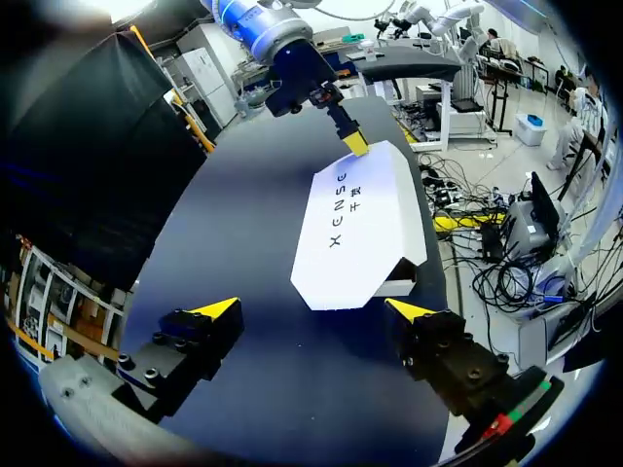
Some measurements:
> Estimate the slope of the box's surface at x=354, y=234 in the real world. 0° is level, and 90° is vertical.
23°
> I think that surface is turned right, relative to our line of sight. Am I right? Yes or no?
no
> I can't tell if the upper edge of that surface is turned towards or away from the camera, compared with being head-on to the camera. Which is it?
away
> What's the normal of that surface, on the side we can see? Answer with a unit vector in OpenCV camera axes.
x=-0.66, y=-0.49, z=-0.57
